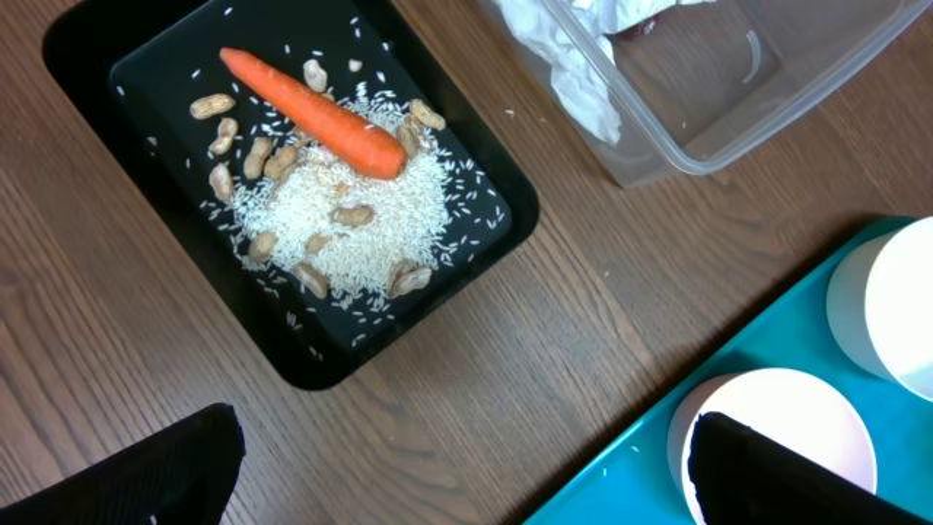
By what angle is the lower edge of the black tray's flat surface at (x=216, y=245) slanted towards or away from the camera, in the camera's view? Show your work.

Normal (right, down, forward): (0.06, -0.06, -1.00)
Result: Towards by 6 degrees.

